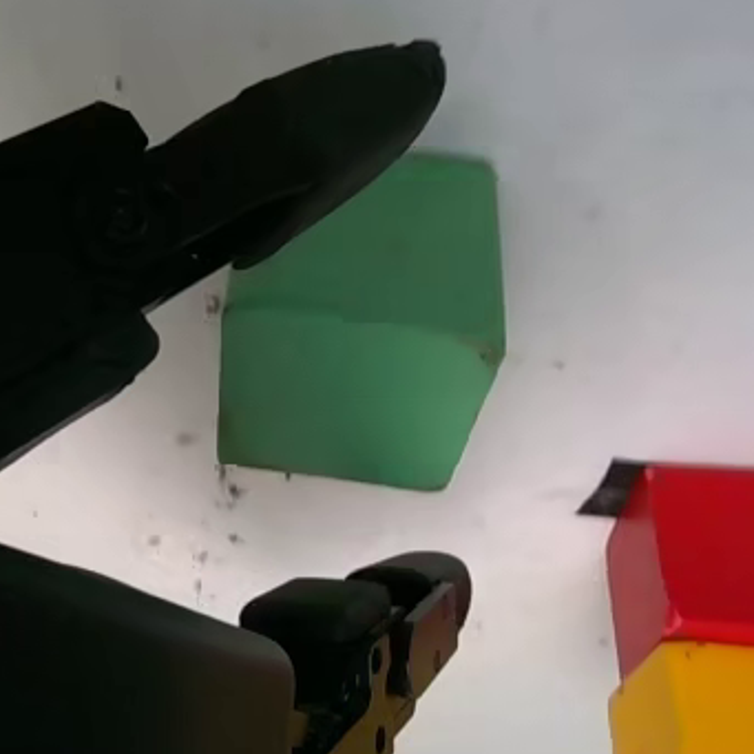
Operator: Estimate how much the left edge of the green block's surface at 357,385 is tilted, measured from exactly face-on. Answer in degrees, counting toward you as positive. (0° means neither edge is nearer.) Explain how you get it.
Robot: Normal (right, down, forward): (-0.02, 0.70, -0.71)
Result: -3
